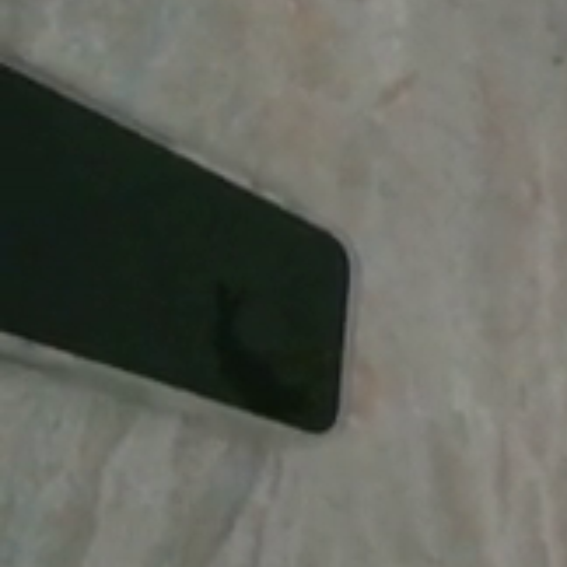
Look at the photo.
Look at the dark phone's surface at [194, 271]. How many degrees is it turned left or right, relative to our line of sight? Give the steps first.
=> Normal (right, down, forward): [0.73, -0.19, -0.66]
Result: right by 45°
